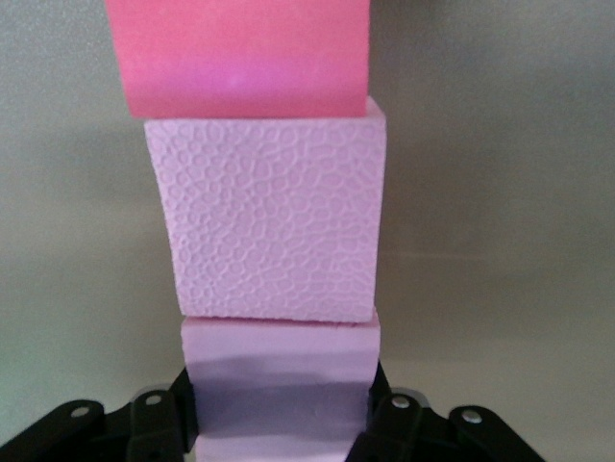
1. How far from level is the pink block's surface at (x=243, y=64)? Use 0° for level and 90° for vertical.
4 deg
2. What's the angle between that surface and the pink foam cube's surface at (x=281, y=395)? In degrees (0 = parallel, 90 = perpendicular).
7 deg
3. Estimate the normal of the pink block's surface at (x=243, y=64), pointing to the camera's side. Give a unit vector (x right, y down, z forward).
(-0.07, 0.45, -0.89)
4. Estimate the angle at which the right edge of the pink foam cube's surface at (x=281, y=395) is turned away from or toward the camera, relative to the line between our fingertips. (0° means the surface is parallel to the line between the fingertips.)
2 deg toward
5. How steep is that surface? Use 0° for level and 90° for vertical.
4 deg
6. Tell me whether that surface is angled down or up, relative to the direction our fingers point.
Down
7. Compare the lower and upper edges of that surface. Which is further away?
Lower
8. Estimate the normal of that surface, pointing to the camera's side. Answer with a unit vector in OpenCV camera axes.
(-0.04, 0.34, -0.94)
